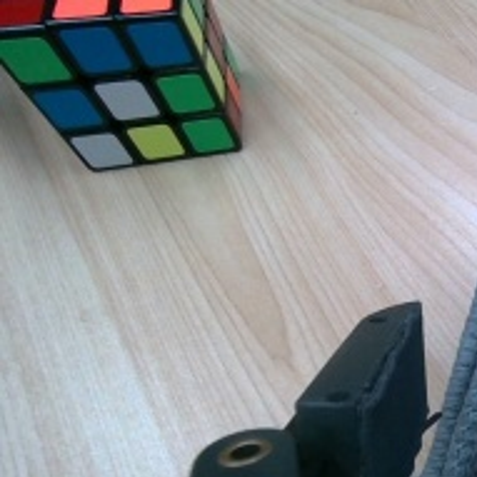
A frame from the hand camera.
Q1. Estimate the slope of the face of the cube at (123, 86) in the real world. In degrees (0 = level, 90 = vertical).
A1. 87 deg

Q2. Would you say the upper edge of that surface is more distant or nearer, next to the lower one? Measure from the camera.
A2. nearer

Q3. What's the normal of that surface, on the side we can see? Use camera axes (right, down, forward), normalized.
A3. x=-0.02, y=0.72, z=-0.70

